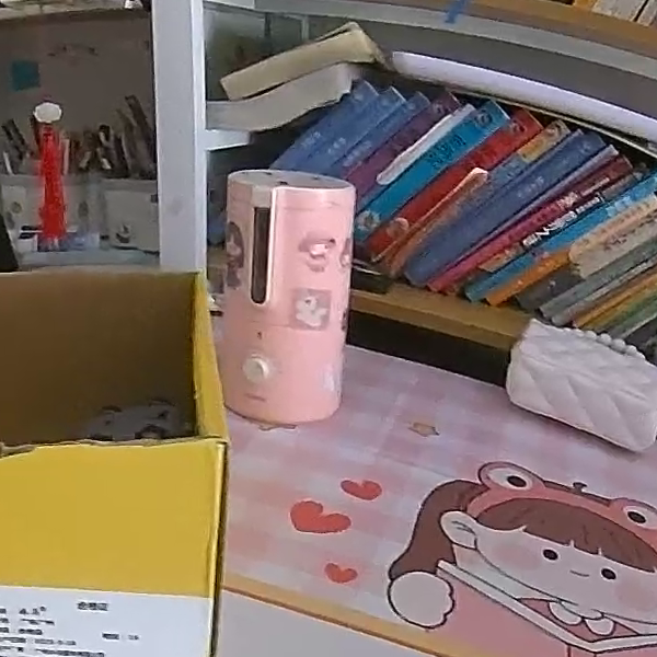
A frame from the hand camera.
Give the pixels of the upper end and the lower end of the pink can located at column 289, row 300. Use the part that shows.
column 299, row 172 and column 276, row 428
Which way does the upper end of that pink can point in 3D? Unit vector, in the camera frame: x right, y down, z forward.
(0.13, -0.94, -0.31)
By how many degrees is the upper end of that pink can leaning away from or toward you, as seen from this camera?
Toward by 17 degrees
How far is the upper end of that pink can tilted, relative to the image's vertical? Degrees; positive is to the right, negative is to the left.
5
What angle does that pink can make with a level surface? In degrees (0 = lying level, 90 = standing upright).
89 degrees
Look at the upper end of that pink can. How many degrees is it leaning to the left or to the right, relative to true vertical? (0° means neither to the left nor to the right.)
Right by 1 degree
